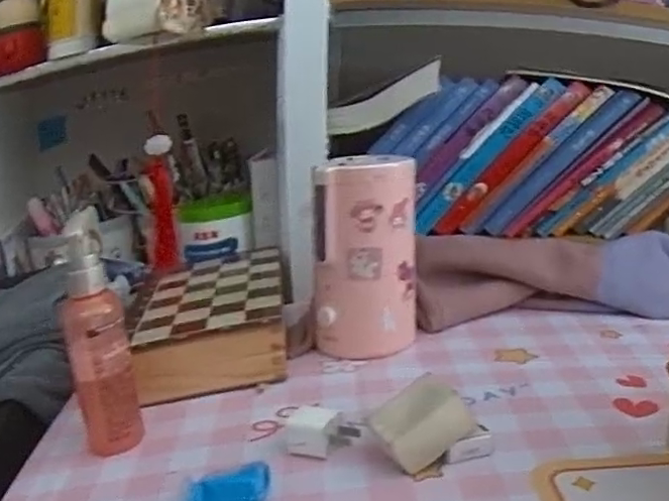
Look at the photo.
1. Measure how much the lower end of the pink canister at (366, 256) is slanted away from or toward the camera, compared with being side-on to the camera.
14 deg away from the camera
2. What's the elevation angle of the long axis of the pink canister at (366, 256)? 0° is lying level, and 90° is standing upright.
89 deg
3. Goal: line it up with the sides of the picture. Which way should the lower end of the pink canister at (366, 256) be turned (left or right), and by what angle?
0 deg
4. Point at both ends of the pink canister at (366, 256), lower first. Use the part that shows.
(368, 357) and (368, 155)
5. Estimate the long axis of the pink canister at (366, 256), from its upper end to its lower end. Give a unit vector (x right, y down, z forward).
[0.05, 0.97, 0.22]
